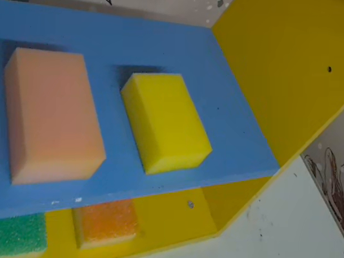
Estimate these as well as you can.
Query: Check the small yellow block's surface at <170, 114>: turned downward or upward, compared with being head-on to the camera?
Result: Up
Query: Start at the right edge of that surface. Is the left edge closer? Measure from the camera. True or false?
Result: True
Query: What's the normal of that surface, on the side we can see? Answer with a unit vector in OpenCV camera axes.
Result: x=0.53, y=-0.51, z=-0.67
